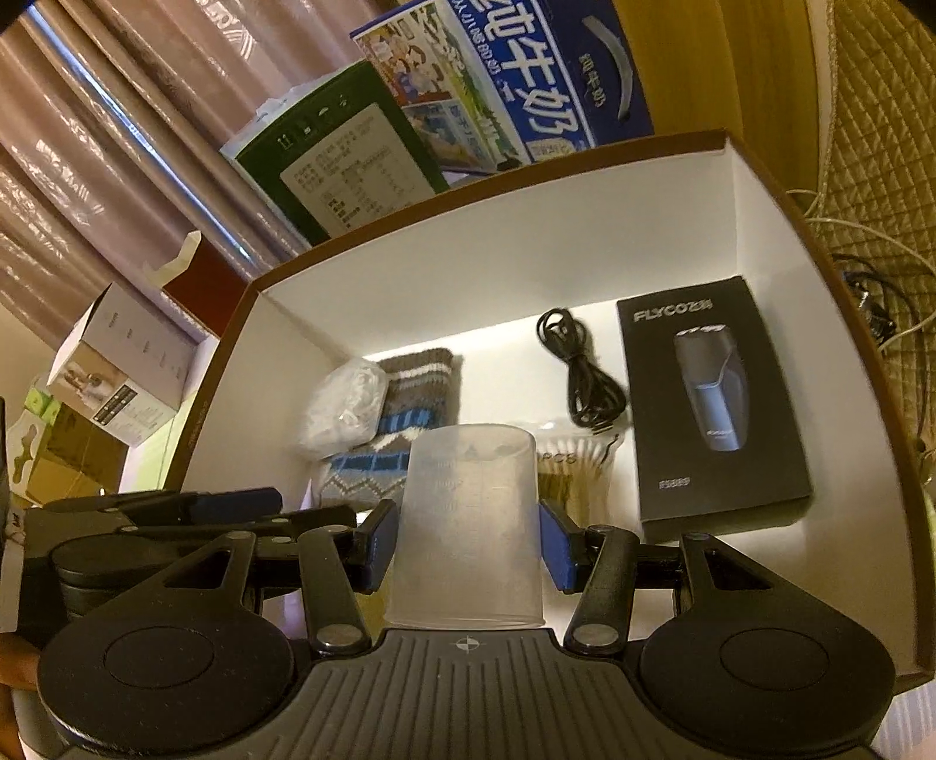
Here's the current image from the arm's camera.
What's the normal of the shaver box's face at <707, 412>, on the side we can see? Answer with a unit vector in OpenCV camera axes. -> (-0.44, -0.52, -0.74)
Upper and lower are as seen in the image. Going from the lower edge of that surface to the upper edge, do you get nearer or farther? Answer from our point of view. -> Farther
